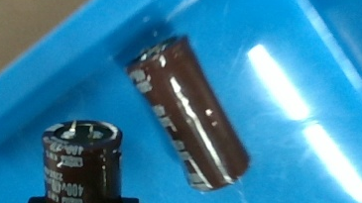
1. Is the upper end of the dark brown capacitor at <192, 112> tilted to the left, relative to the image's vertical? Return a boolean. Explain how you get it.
Ends: upper <156, 45>; lower <229, 184>
Result: True
